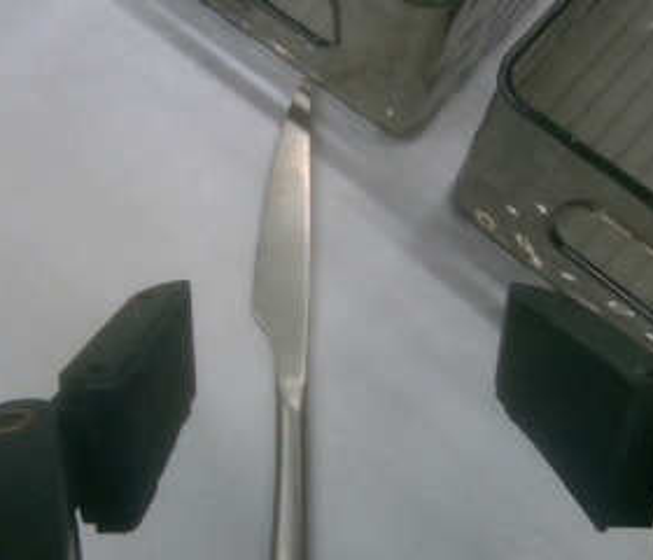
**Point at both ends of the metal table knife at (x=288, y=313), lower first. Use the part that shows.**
(x=288, y=558) and (x=289, y=82)

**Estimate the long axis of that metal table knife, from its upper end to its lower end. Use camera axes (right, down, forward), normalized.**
[0.01, 0.98, -0.22]

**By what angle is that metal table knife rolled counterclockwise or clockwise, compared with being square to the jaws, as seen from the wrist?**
0 degrees

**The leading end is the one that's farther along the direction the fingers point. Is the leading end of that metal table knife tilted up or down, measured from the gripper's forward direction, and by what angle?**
up by 60 degrees

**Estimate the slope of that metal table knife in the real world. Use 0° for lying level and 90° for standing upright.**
1 degree

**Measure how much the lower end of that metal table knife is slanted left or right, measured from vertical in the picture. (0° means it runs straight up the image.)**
0 degrees

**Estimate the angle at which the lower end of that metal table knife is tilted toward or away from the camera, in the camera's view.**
toward the camera by 11 degrees

